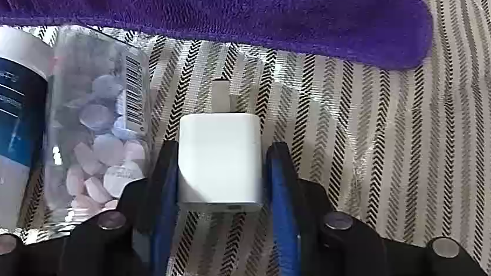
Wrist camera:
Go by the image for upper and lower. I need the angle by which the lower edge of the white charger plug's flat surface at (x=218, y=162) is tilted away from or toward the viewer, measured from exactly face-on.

toward the viewer by 11°

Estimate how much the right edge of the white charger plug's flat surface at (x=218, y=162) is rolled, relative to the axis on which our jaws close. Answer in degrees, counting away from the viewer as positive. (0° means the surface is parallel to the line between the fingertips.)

-3

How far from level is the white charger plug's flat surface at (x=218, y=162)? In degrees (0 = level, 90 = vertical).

1°

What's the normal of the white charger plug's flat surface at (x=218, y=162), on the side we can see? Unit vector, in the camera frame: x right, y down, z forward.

x=0.01, y=-0.26, z=-0.97

